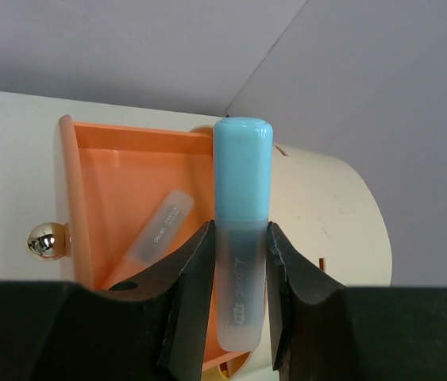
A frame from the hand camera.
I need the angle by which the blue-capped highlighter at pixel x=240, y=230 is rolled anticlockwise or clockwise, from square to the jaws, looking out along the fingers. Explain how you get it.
Ends: upper x=241, y=117; lower x=240, y=351
Axis, lower to upper (right, down, forward): x=-0.02, y=-0.94, z=-0.34
Fingers: x=0.07, y=-0.77, z=0.64
Result: 1° clockwise
